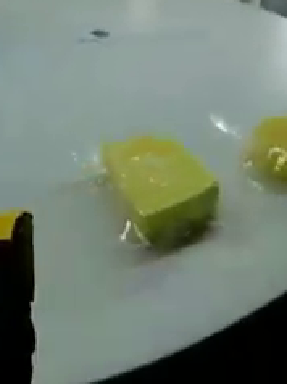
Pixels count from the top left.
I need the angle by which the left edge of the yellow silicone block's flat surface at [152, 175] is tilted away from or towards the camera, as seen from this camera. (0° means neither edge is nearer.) towards the camera by 6°
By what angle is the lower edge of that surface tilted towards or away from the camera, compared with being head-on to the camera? towards the camera by 48°
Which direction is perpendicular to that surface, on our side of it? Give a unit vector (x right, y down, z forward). (0.05, -0.71, -0.70)
